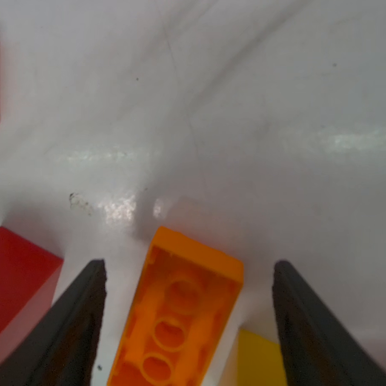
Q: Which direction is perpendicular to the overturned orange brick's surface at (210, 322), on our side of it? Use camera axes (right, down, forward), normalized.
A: x=-0.12, y=0.39, z=-0.91
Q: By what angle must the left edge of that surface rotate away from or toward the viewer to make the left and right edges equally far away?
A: turn it toward the viewer by 6°
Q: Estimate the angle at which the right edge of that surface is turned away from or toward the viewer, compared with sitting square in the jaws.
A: toward the viewer by 7°
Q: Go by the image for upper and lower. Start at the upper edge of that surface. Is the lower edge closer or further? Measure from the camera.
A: further
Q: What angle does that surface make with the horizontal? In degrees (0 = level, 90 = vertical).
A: 3°
